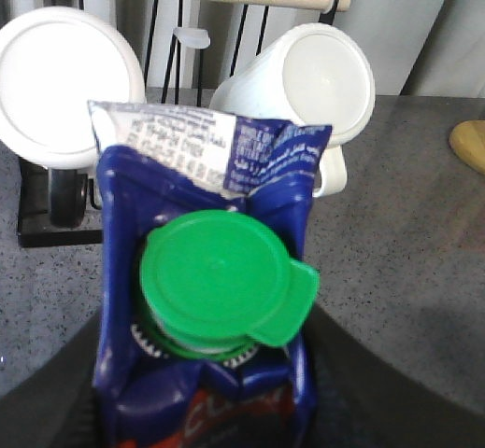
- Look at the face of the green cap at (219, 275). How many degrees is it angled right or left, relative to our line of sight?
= 4° right.
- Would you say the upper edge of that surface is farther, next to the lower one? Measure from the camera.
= Yes.
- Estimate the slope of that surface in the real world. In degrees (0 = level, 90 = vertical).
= 25°.
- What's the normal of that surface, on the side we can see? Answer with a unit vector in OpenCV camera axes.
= [0.11, -0.36, -0.93]
